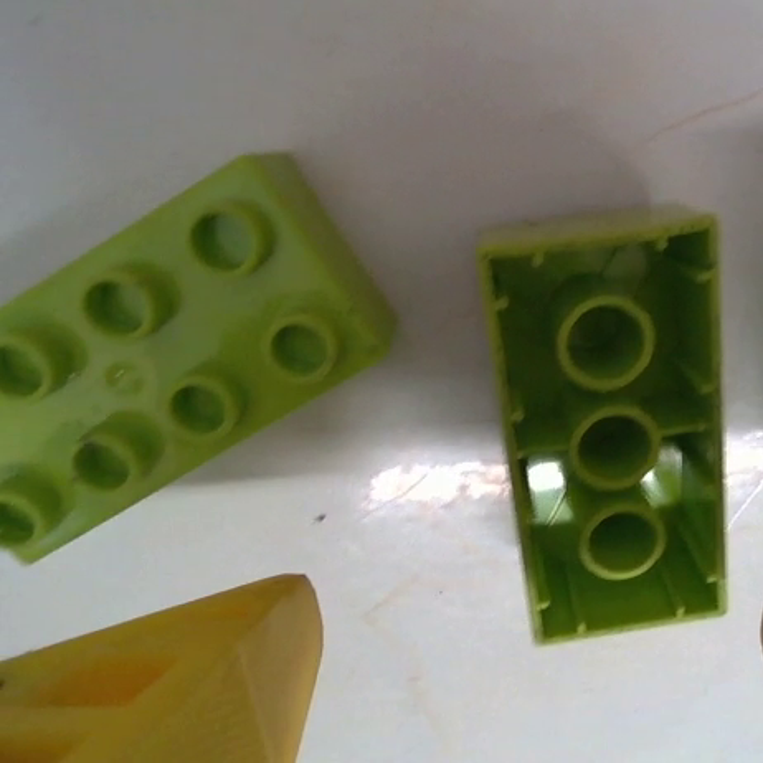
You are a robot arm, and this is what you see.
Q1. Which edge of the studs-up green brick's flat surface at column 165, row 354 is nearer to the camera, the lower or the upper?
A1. the upper edge

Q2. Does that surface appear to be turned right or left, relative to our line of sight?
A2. left

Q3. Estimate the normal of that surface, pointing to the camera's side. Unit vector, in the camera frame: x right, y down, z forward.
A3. (-0.10, 0.34, -0.94)

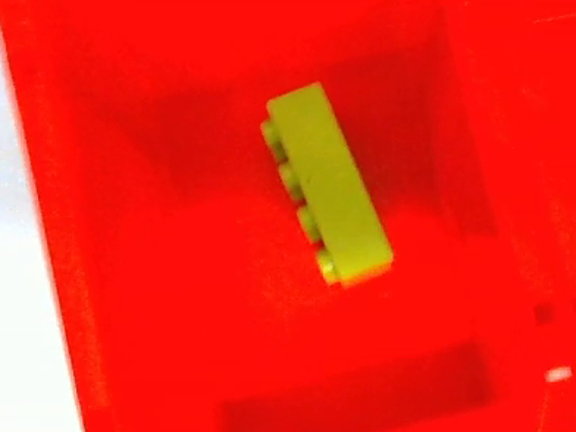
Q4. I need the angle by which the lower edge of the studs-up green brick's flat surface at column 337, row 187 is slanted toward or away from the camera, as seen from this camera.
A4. toward the camera by 16 deg

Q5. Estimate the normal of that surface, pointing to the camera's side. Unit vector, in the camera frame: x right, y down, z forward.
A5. (-0.14, -0.23, -0.96)

